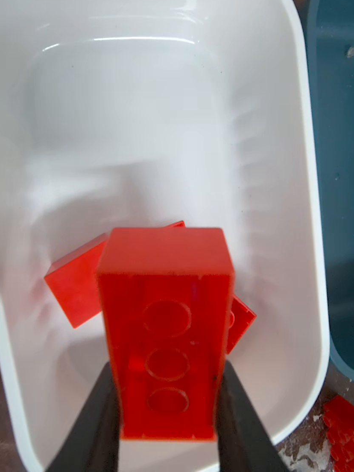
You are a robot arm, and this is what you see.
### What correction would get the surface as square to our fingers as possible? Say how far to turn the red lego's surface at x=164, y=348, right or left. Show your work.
Normal (right, down, forward): (-0.02, 0.49, -0.87)
Fingers: (-0.04, -0.51, 0.86)
Result: turn it 3 degrees right

